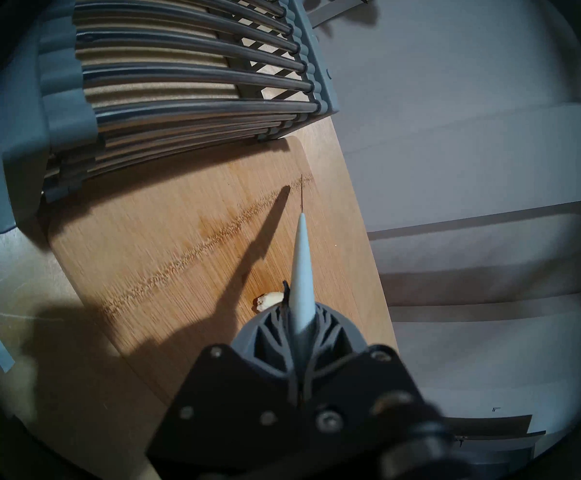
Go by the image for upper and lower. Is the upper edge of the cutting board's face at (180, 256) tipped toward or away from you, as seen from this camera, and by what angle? 4° away
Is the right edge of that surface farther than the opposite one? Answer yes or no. Yes
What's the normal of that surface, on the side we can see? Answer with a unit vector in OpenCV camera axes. [0.79, -0.11, -0.60]
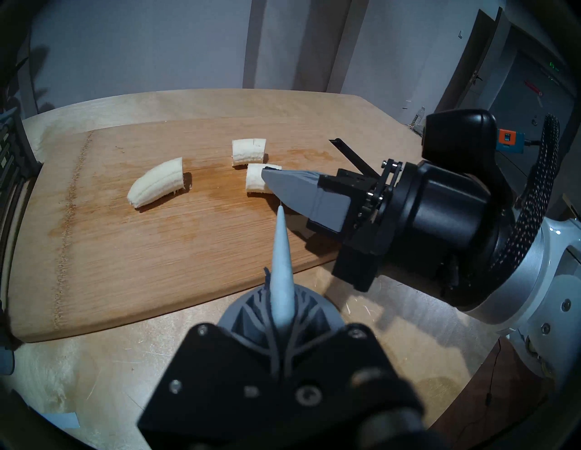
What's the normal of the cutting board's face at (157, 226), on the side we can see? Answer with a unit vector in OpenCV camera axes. [0.21, -0.64, -0.74]
